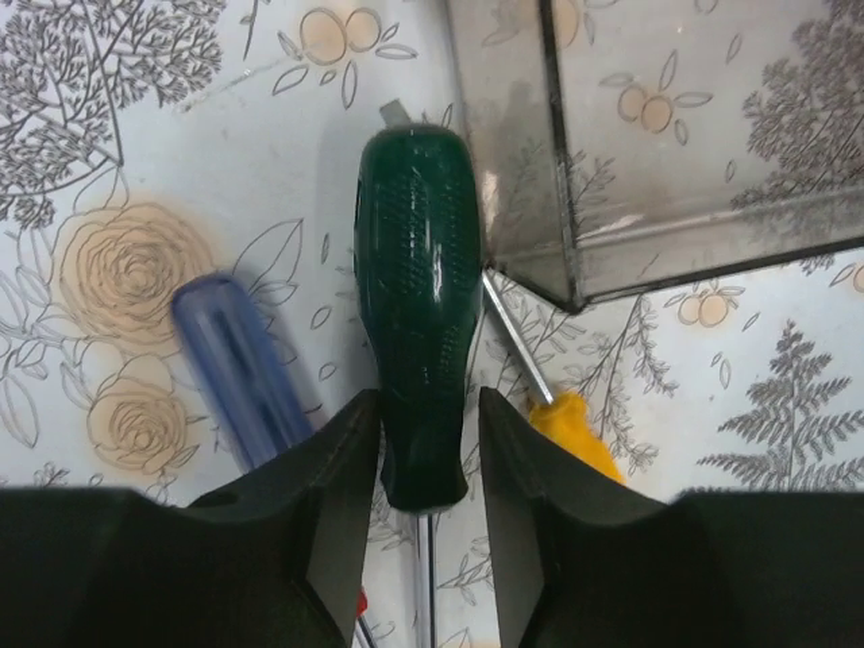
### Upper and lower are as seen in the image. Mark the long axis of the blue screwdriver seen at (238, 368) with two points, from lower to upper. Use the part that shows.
(277, 457) and (199, 277)

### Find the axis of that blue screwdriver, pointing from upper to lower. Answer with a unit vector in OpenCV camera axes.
(0.31, 0.93, 0.22)

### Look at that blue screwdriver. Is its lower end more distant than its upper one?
Yep.

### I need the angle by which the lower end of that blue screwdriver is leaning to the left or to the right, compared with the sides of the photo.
Right by 23 deg.

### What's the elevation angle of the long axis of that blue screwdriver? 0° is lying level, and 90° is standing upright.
1 deg.

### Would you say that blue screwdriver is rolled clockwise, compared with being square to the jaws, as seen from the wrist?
Nope.

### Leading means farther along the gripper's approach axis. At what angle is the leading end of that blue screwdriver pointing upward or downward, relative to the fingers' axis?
Up by 54 deg.

